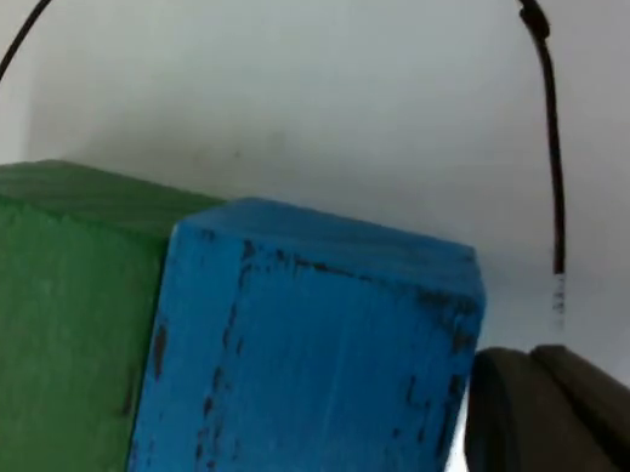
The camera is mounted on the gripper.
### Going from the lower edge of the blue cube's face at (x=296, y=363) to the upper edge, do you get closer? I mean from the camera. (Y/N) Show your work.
Normal (right, down, forward): x=-0.17, y=0.11, z=-0.98
Result: Y

